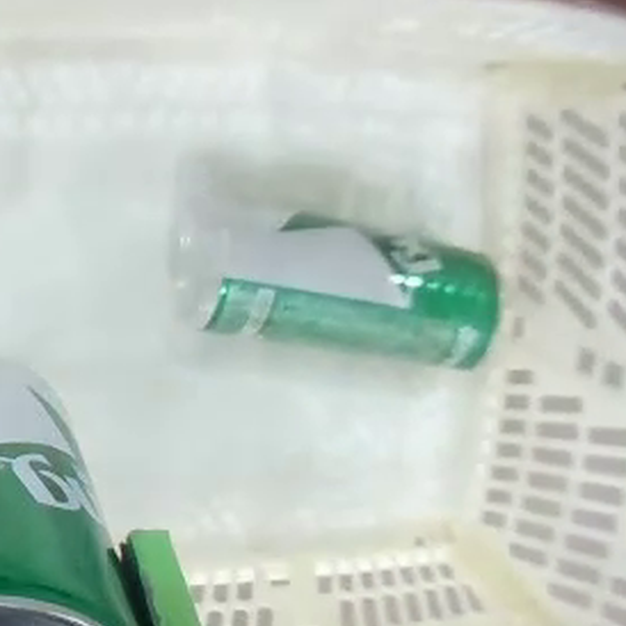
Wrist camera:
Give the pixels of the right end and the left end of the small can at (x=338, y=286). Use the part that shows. (x=499, y=318) and (x=176, y=259)
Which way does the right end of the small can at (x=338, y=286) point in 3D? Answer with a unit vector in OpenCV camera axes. (0.91, 0.15, 0.39)
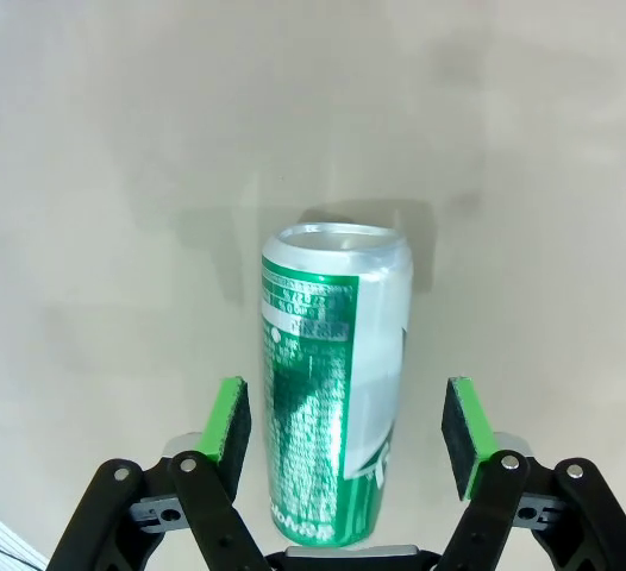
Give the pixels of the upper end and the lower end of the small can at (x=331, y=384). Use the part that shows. (x=336, y=223) and (x=327, y=545)
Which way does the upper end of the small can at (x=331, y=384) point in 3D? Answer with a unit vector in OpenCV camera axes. (0.02, -0.95, -0.32)
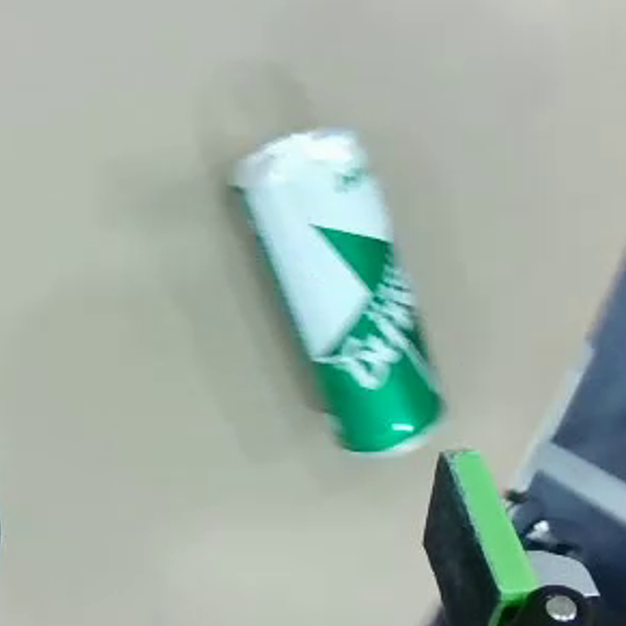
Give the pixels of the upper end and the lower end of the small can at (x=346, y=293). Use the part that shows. (x=285, y=136) and (x=405, y=450)
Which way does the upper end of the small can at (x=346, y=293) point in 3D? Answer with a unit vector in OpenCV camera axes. (-0.36, -0.90, -0.25)
